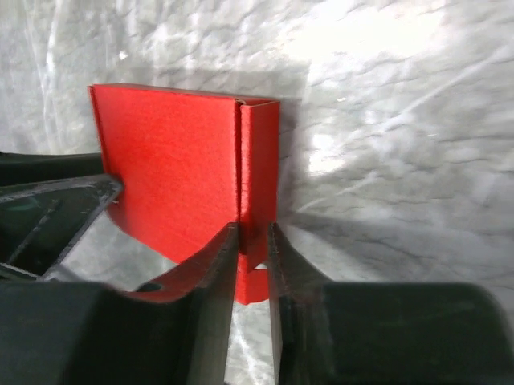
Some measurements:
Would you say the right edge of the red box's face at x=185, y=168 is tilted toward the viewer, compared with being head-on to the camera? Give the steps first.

Normal (right, down, forward): [-0.63, 0.31, -0.72]
Result: Yes.

